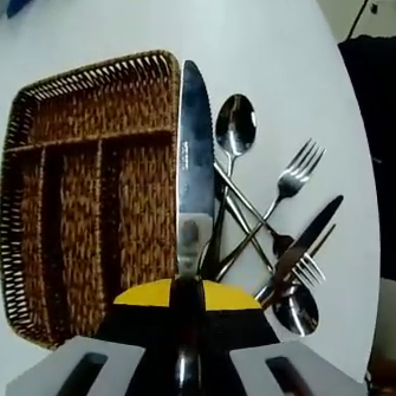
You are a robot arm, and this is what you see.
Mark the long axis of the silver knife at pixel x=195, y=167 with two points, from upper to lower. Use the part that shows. x=194, y=60 and x=196, y=275
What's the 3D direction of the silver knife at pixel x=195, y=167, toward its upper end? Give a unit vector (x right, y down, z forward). x=-0.01, y=-1.00, z=0.05
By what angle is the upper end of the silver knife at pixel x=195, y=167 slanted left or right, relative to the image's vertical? 1 degree left
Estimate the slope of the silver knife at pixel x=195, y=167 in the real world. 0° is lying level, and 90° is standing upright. 2 degrees
